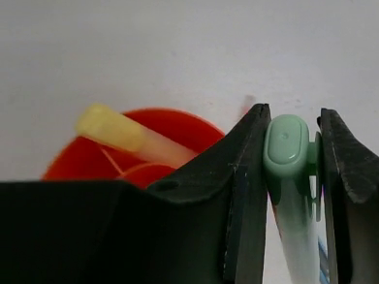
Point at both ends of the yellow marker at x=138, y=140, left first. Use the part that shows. x=80, y=116 and x=192, y=163
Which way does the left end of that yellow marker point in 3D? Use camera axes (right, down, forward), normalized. (-0.65, -0.33, -0.68)
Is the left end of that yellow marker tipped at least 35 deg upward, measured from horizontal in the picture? No.
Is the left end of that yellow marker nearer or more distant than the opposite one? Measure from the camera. Nearer.
